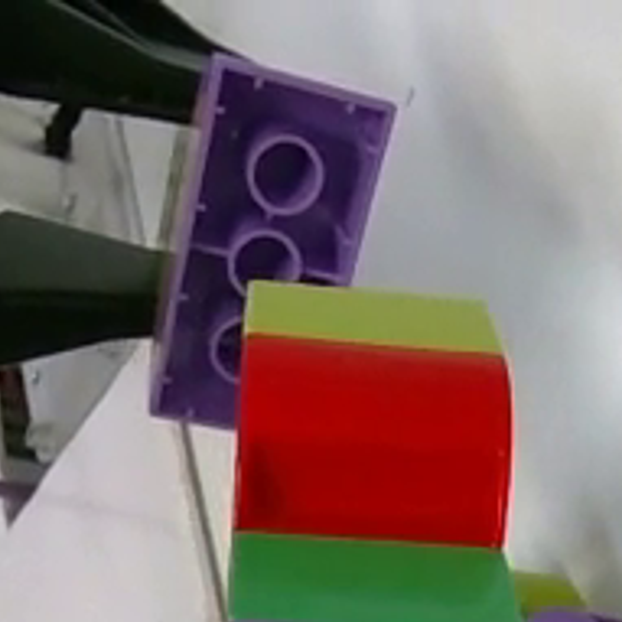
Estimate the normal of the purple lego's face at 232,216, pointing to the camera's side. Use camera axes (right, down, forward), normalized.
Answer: (0.19, 0.34, -0.92)
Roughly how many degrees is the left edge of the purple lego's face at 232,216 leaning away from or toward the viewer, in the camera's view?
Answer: Toward the viewer by 8 degrees.
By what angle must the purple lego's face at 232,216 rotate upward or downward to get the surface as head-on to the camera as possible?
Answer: Turn it upward by 17 degrees.
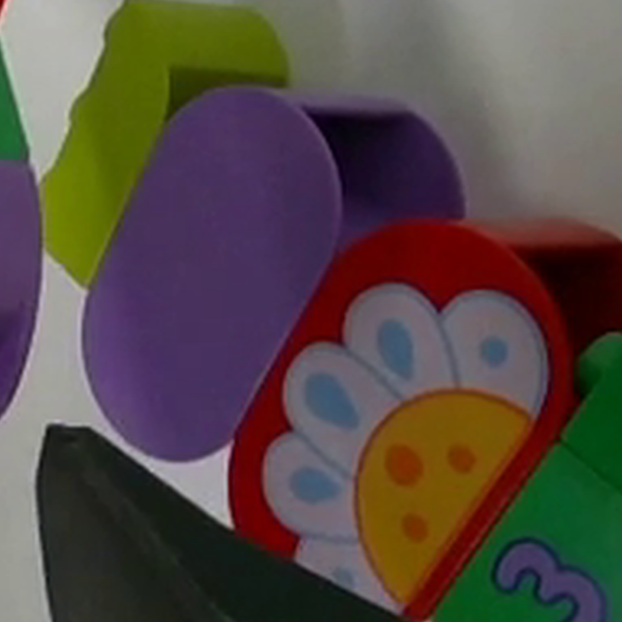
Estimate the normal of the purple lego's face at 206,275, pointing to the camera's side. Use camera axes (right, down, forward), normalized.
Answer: (-0.61, 0.05, -0.79)
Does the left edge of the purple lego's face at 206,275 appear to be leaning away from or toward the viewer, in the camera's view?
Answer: Away from the viewer.
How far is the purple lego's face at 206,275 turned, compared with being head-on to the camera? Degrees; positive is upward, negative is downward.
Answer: -3
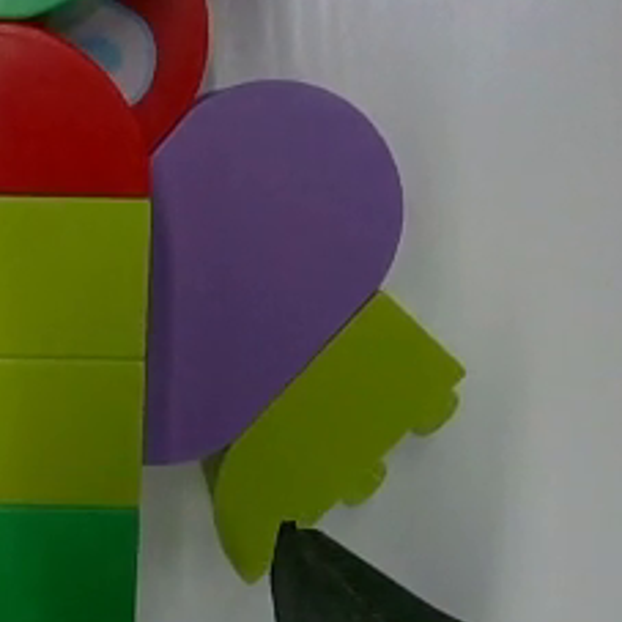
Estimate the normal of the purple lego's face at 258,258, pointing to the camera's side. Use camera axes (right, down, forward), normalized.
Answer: (0.20, 0.16, -0.97)
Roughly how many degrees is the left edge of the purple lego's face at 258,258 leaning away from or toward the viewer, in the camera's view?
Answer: Toward the viewer by 9 degrees.
